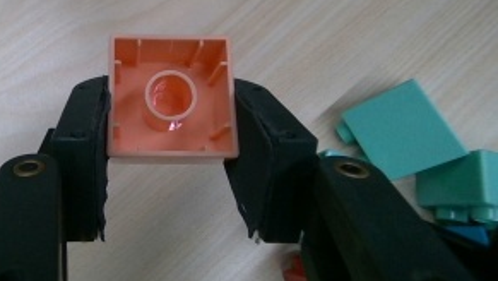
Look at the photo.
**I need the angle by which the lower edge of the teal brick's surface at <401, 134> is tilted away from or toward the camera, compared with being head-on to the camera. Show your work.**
Normal (right, down, forward): (-0.36, 0.16, -0.92)
Result: 8° away

